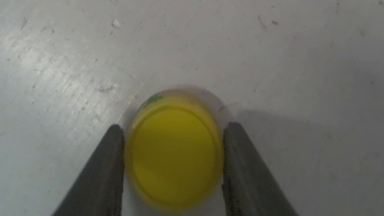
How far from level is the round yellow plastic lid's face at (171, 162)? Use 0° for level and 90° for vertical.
3 degrees

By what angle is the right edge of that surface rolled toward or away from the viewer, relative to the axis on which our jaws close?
Toward by 1 degree

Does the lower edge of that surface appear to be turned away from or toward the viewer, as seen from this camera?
Away

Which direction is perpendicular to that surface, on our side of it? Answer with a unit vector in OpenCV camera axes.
[0.09, 0.22, -0.97]

